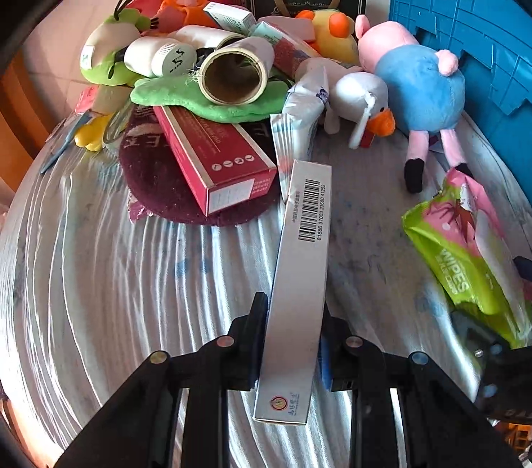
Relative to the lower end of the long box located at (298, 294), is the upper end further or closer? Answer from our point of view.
further
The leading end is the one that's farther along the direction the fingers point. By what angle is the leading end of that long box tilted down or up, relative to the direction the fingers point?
up by 51 degrees
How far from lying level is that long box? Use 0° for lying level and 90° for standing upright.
1 degree
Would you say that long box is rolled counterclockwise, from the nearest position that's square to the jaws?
no
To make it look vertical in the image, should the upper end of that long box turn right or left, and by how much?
turn it left by 7 degrees
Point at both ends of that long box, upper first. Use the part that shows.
(312, 162) and (279, 424)
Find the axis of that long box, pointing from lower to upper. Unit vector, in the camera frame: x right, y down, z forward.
(0.17, -0.89, 0.43)
